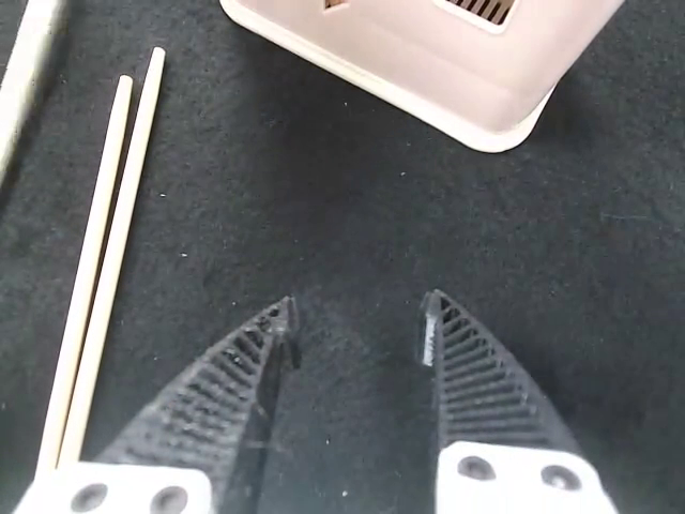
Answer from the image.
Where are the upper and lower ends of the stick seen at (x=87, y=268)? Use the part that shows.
(x=127, y=76) and (x=44, y=478)
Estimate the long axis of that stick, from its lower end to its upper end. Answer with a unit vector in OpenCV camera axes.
[0.06, -0.96, 0.26]
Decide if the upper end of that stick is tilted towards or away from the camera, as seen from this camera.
away from the camera
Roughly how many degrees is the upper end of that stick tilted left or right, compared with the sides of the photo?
12° right
